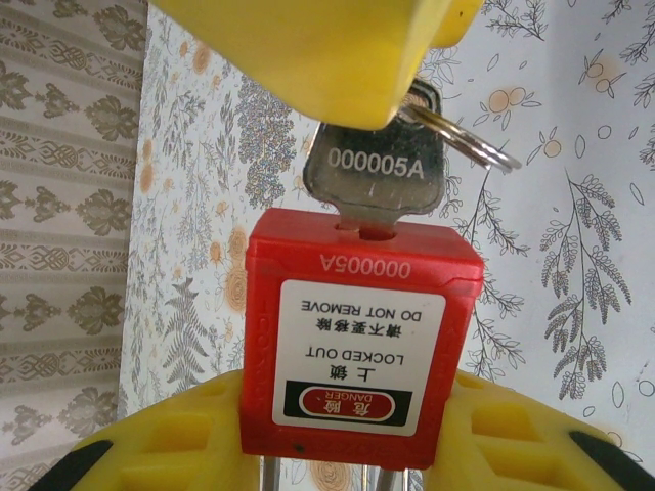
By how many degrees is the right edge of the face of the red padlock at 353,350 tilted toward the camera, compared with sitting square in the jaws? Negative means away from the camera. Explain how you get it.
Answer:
Normal (right, down, forward): [-0.02, 0.32, -0.95]
Line between the fingertips: [1.00, -0.02, -0.02]
Result: 0
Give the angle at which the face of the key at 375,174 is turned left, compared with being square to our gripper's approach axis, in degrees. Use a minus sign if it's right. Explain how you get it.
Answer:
Normal (right, down, forward): [-0.09, 0.25, -0.96]
Fingers: [0.01, -0.43, 0.90]
Result: 5
